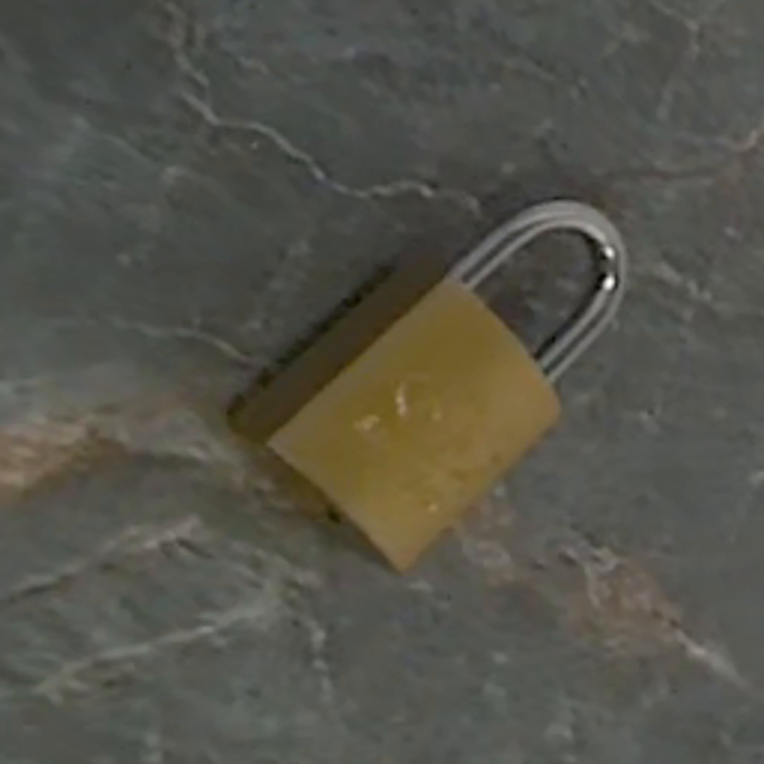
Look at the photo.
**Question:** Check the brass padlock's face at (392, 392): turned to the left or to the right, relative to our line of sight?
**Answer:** Right.

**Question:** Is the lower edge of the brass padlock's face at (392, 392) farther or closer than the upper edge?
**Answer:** Farther.

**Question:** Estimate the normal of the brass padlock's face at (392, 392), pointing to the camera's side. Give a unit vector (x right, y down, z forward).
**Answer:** x=0.52, y=0.24, z=-0.82

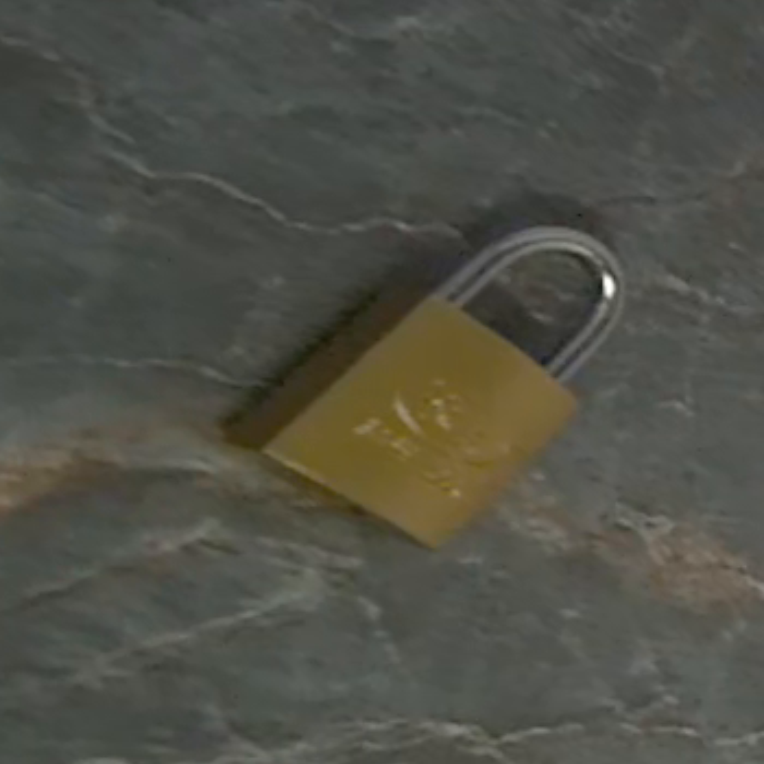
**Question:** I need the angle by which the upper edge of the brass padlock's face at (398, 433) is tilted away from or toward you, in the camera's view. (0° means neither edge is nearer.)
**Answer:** 12 deg toward.

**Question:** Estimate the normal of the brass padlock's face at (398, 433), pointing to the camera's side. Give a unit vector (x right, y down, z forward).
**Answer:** x=0.45, y=0.17, z=-0.88

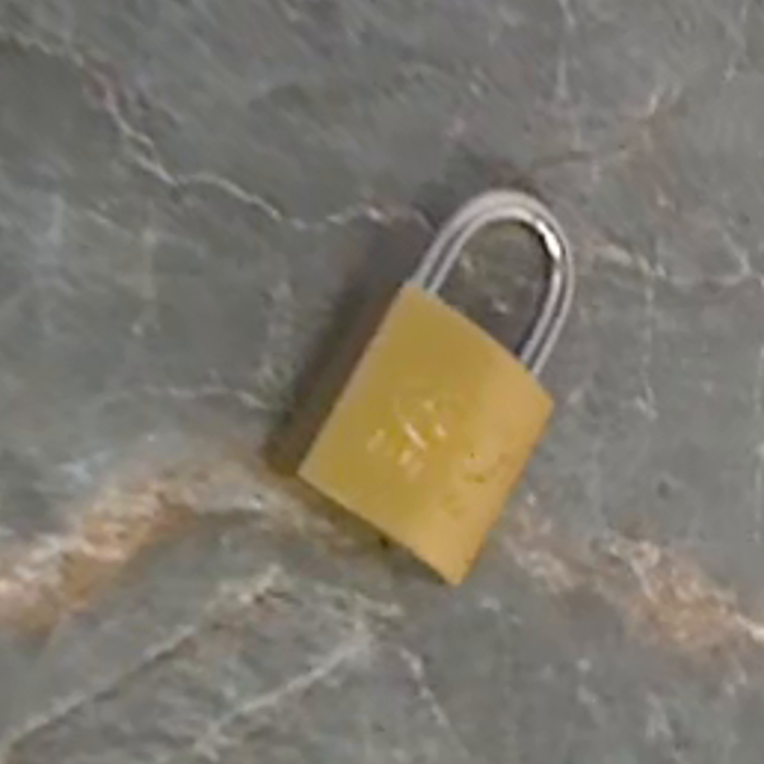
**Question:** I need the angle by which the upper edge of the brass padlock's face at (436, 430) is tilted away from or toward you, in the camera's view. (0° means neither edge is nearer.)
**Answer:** 6 deg toward.

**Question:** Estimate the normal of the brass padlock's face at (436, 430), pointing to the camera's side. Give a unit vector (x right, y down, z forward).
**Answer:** x=0.43, y=0.08, z=-0.90

